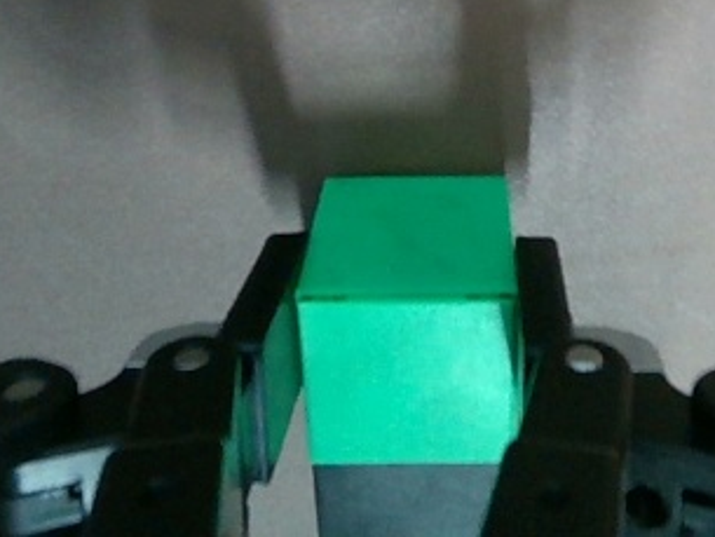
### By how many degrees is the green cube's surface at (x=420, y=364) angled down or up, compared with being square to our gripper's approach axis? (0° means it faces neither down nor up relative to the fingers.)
Down by 9 degrees

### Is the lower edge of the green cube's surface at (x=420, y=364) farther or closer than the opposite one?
Farther

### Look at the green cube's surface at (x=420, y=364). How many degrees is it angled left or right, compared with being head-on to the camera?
Left by 1 degree

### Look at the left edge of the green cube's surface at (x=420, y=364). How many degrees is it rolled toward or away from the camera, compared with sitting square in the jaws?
Toward the camera by 1 degree

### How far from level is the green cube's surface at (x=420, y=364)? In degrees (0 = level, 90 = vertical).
10 degrees

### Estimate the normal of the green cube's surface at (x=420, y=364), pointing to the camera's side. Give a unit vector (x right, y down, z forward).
x=-0.08, y=0.53, z=-0.85

